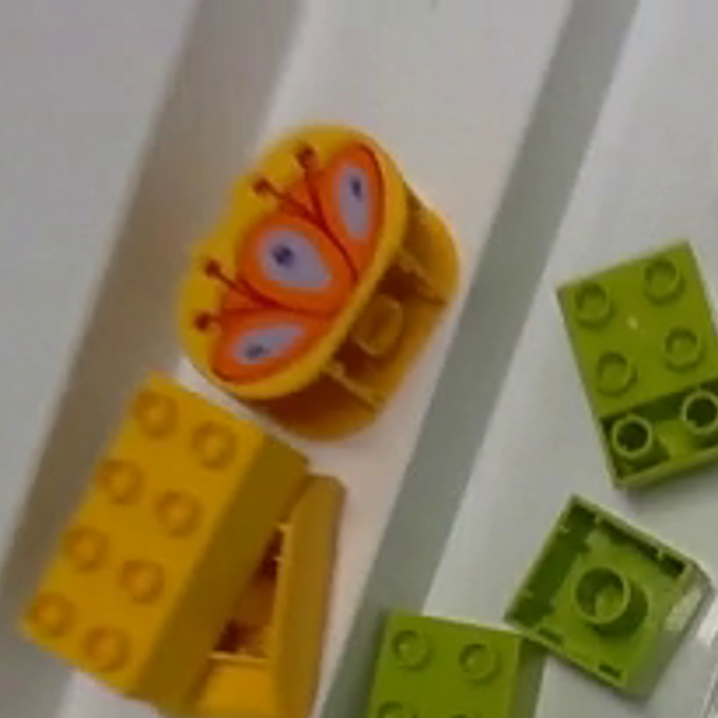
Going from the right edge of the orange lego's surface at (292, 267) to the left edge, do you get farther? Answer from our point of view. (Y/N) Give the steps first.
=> Normal (right, down, forward): x=-0.38, y=-0.35, z=-0.86
Result: Y
